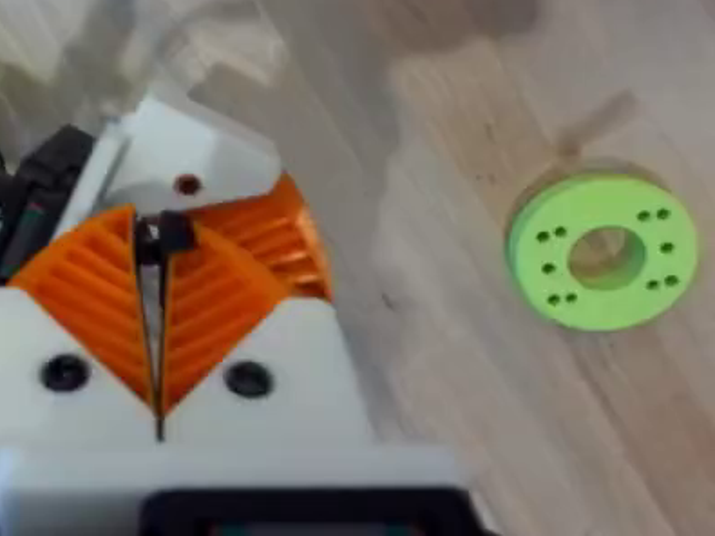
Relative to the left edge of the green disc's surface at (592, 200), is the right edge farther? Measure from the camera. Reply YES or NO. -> YES
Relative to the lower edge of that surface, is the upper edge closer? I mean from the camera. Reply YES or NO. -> YES
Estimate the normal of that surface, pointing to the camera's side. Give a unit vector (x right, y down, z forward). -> x=0.08, y=0.36, z=-0.93
